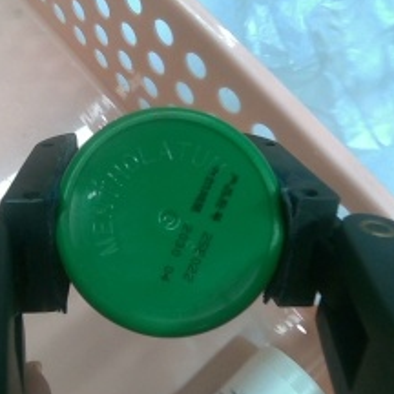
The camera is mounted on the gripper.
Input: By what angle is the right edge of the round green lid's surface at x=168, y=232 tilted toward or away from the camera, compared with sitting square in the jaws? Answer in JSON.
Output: {"direction": "none", "degrees": 0}
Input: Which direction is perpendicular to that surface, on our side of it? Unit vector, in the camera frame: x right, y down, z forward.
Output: (0.15, -0.08, -0.99)
